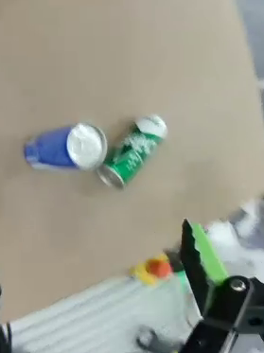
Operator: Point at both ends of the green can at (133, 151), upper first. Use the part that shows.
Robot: (160, 118) and (106, 183)
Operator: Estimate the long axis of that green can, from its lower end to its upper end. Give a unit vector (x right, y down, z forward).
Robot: x=0.56, y=-0.69, z=0.44
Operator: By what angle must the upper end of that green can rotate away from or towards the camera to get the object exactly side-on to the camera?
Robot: Turn it towards the camera by 30°
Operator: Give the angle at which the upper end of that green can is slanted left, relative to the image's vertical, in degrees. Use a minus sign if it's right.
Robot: -40
